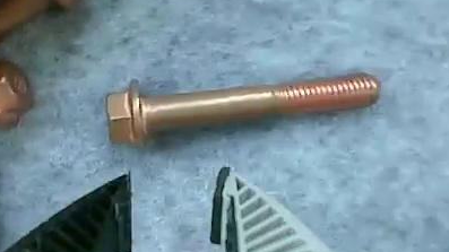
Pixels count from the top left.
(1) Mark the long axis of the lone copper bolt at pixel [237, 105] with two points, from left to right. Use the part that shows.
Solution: [107, 119] and [380, 89]
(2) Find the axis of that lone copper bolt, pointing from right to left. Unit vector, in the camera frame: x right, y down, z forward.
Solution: [-0.98, 0.11, -0.19]
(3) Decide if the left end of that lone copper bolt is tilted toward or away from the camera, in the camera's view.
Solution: Toward.
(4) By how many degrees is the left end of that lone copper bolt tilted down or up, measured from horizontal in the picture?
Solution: 6° down.
